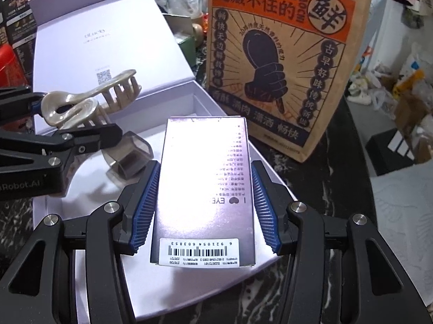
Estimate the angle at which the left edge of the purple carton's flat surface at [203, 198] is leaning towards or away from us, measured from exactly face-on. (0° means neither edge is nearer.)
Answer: Away from us by 3°.
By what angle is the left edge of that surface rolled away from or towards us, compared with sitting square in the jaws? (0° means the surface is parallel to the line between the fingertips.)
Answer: Away from us by 3°.
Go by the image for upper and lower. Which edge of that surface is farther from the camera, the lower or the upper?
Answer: The upper edge.
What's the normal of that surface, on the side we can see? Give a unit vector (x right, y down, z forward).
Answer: [0.00, -0.43, -0.90]
